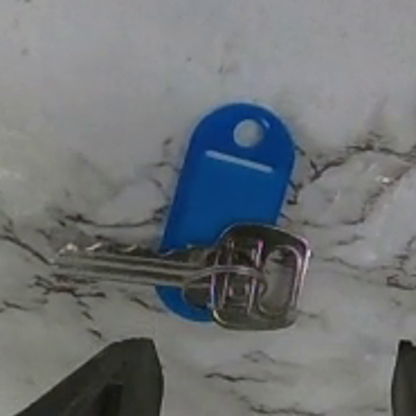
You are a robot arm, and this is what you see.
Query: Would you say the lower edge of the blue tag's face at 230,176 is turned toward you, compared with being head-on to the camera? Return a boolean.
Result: False
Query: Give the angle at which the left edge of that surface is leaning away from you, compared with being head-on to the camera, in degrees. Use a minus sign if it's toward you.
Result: 0
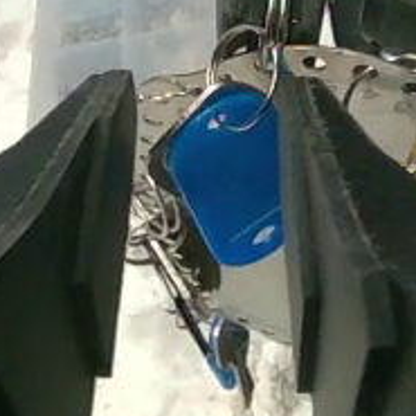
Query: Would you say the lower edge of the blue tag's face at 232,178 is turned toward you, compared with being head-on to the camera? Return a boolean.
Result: False
